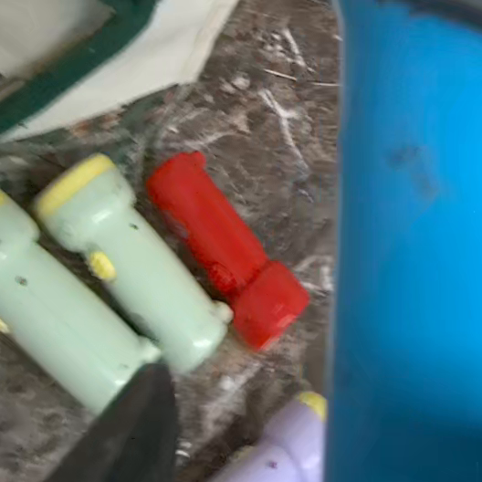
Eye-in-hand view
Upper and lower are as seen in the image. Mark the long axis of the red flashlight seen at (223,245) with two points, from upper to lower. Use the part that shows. (161,164) and (286,328)
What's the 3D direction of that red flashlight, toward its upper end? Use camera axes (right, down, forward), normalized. [-0.64, -0.76, 0.06]
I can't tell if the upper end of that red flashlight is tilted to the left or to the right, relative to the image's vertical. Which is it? Left
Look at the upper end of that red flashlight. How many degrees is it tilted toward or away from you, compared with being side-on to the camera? Away by 4°
